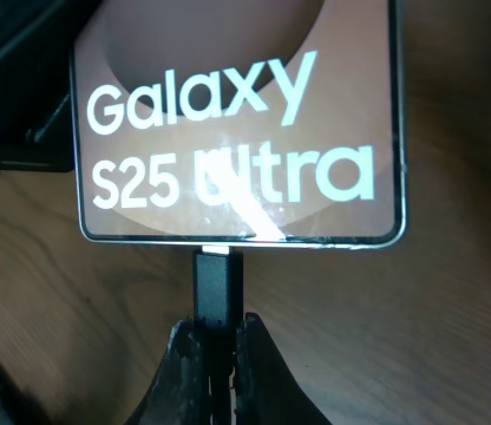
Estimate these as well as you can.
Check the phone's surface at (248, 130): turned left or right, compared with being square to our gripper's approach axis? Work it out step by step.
Normal (right, down, forward): (-0.30, 0.09, -0.95)
Fingers: (-0.08, -0.42, 0.90)
Result: Left

